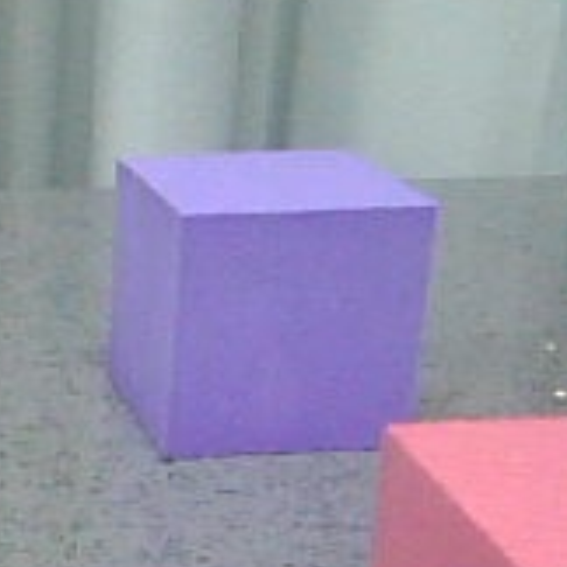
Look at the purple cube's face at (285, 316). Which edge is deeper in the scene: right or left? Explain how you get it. Normal (right, down, forward): [0.31, 0.30, -0.90]
Result: Right.
